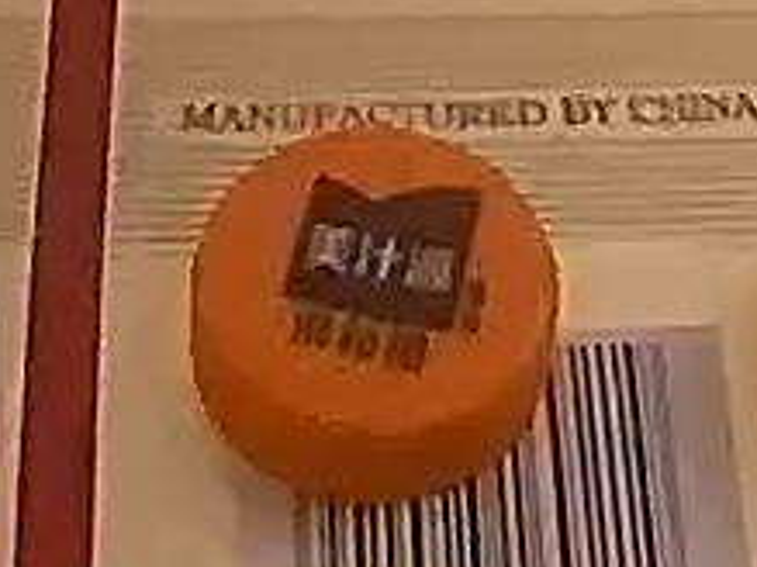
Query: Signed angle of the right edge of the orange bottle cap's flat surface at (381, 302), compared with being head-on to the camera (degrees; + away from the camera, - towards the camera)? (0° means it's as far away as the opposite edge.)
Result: 5
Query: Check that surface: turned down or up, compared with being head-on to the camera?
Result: Up.
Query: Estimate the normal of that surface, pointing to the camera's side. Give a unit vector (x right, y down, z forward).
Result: [0.07, -0.43, -0.90]
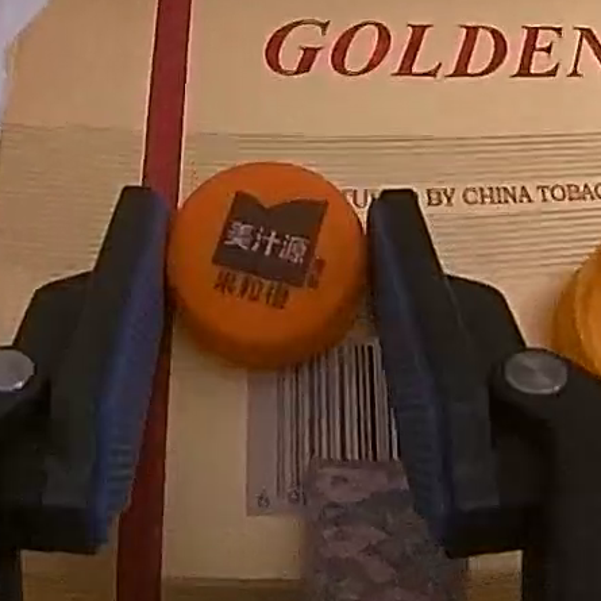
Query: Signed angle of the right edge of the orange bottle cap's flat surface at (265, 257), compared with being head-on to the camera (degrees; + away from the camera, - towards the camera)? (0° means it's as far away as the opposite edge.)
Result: -2
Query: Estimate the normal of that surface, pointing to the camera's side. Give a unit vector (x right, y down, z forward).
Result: [0.01, -0.21, -0.98]
